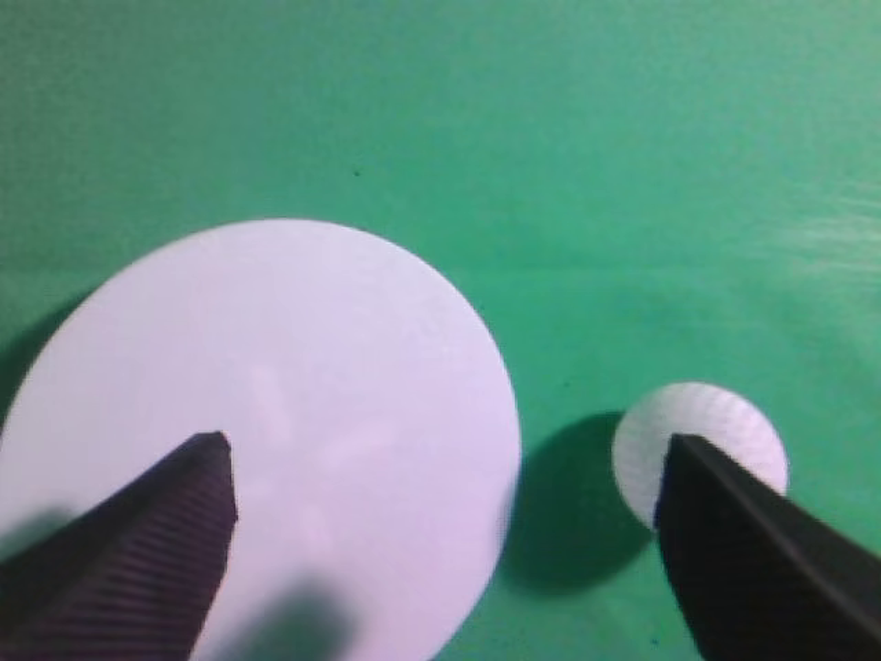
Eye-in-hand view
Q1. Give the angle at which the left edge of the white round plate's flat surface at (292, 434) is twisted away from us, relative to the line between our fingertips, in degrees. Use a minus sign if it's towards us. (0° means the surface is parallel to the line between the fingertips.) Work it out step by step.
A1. Normal (right, down, forward): (0.31, -0.01, -0.95)
Line between the fingertips: (1.00, 0.01, 0.00)
Result: -18

